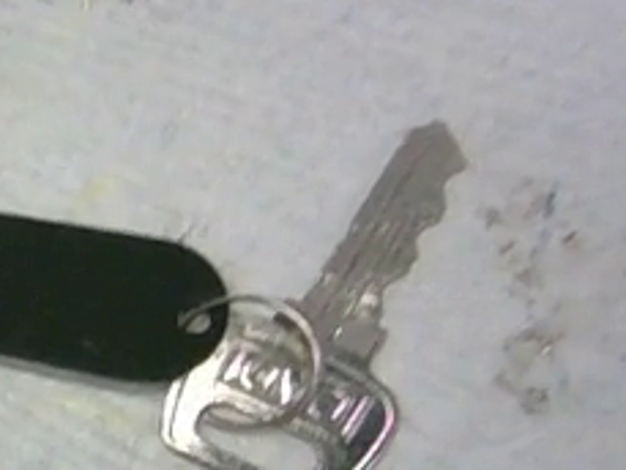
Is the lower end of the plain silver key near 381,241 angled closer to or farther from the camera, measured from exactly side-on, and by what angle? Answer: Closer by 19 degrees.
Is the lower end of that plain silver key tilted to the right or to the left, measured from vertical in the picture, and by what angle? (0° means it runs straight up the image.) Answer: Left by 29 degrees.
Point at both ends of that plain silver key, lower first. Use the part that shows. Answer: 320,351 and 445,124
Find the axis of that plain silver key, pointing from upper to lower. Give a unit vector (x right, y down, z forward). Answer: (-0.37, 0.87, -0.32)
